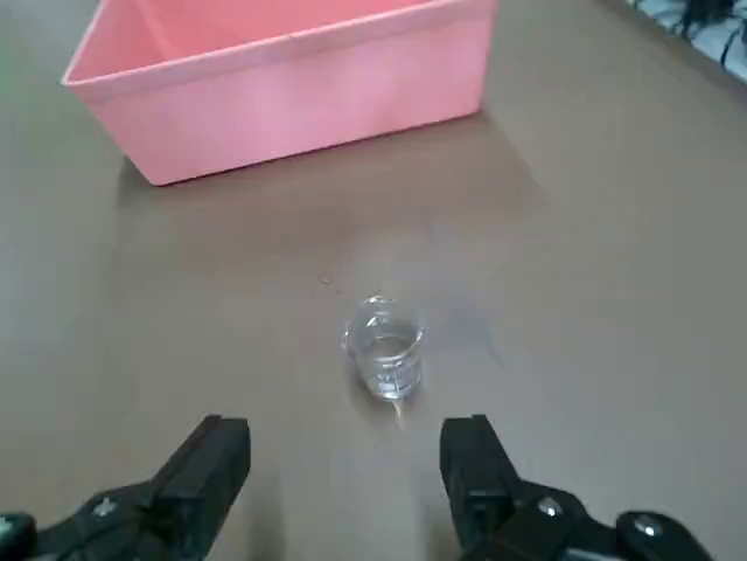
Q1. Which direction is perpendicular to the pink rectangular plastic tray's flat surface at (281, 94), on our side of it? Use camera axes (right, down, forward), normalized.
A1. [0.19, 0.82, -0.54]

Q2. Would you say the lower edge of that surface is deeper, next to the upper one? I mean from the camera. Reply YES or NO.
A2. YES

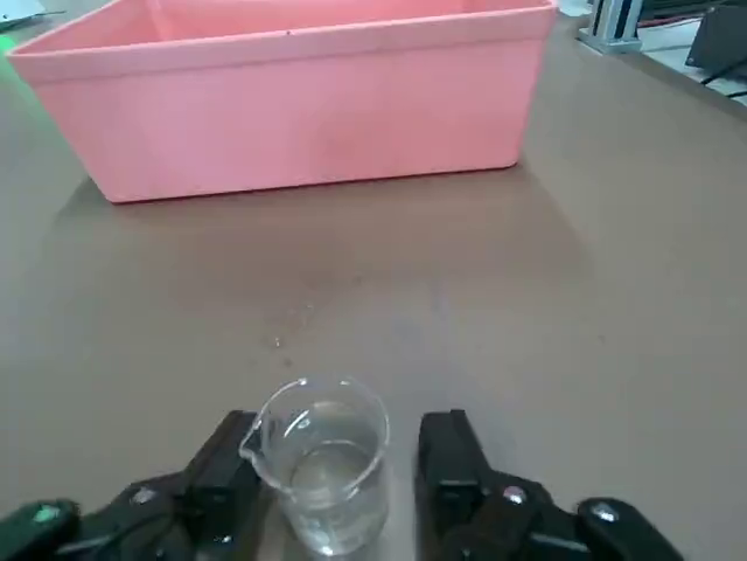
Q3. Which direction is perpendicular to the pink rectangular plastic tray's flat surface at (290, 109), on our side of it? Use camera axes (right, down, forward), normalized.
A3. [0.06, 0.72, -0.69]

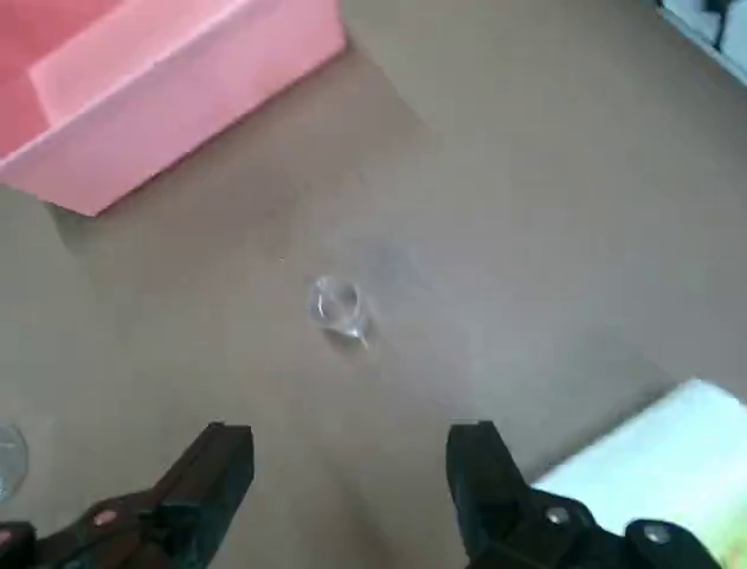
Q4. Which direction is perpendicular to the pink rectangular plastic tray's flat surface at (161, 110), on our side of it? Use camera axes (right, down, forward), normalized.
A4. [0.52, 0.82, -0.24]

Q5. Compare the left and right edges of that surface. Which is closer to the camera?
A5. Left.

